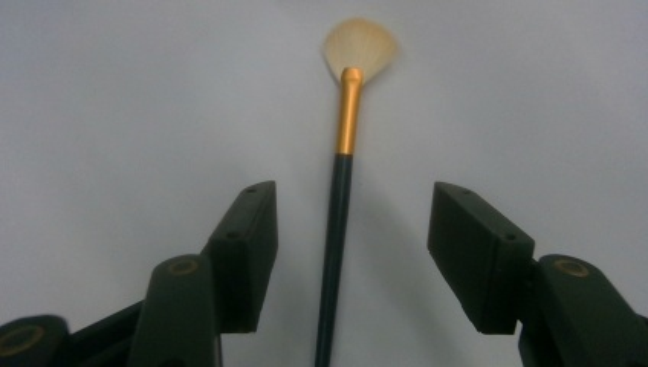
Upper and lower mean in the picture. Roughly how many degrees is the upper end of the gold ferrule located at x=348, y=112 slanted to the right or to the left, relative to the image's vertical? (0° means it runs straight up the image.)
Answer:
5 deg right
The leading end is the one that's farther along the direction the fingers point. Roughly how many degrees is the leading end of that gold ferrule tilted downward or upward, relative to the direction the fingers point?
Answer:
69 deg up
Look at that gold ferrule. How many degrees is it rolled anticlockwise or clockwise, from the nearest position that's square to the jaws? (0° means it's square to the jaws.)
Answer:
6 deg clockwise
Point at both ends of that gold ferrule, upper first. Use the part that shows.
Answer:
x=352, y=67 and x=344, y=154
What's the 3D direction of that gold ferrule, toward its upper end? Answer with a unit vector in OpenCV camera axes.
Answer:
x=0.10, y=-0.99, z=0.05
